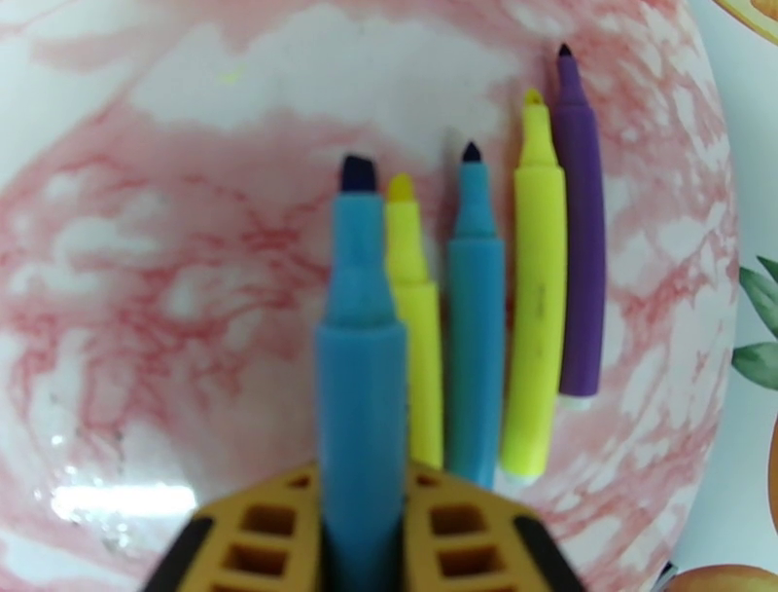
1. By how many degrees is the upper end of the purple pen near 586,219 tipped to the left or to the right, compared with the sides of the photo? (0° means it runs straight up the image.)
to the left by 4°
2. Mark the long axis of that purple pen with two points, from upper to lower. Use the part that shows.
559,44 and 581,397
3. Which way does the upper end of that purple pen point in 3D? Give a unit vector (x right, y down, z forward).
x=-0.03, y=-1.00, z=-0.08
